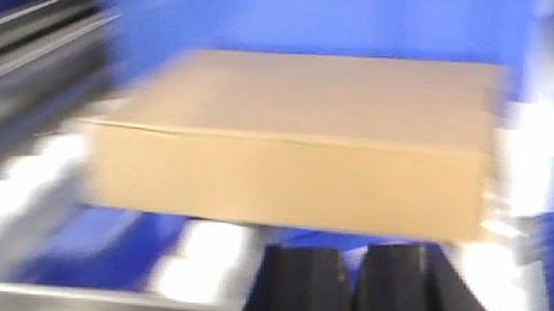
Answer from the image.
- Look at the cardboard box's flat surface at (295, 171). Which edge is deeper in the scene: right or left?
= left
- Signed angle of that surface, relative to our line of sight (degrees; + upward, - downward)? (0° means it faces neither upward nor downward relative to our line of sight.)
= -23
